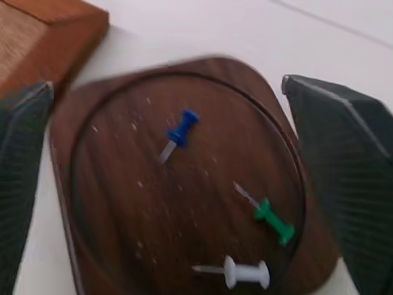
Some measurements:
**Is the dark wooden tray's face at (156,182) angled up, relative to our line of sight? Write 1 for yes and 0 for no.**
1

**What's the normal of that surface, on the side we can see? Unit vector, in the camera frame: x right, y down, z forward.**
x=0.22, y=-0.30, z=-0.93

